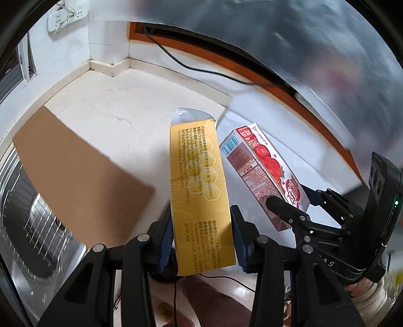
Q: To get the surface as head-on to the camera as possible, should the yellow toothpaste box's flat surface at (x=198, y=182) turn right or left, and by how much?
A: turn it 3 degrees left
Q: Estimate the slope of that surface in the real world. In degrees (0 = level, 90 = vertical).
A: 15 degrees
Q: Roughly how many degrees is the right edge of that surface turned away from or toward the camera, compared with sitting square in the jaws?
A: 3 degrees away
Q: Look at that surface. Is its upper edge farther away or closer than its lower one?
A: farther away
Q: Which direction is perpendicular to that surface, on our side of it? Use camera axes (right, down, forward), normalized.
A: (0.08, -0.35, -0.93)
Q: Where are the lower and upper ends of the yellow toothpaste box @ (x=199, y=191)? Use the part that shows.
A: (x=206, y=275) and (x=192, y=106)
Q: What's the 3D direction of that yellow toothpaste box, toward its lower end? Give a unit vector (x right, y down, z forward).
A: (0.08, 0.94, -0.33)
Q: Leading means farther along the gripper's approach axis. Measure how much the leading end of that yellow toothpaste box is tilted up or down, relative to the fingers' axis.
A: 58 degrees up
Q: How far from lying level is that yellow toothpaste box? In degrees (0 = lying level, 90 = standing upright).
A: 11 degrees
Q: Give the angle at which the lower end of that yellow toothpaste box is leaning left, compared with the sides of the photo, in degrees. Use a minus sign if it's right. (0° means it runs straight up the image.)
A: -5
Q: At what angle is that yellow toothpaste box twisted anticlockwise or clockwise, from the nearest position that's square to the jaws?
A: 6 degrees anticlockwise
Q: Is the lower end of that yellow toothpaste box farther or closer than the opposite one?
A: closer
